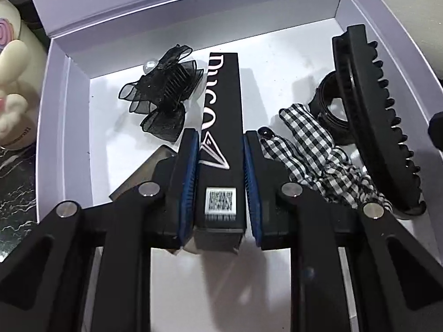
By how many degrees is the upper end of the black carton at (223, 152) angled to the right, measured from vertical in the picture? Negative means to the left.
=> 1
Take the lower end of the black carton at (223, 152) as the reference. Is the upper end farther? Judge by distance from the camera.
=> Yes
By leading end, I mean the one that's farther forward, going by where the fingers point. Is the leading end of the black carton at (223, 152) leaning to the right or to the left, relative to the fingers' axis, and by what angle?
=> 2° right
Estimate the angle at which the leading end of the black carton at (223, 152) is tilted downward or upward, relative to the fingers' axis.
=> 24° up
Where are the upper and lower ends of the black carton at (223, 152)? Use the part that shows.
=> (223, 52) and (221, 251)
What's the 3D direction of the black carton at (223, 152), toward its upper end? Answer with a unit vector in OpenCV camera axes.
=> x=0.01, y=-0.86, z=0.51
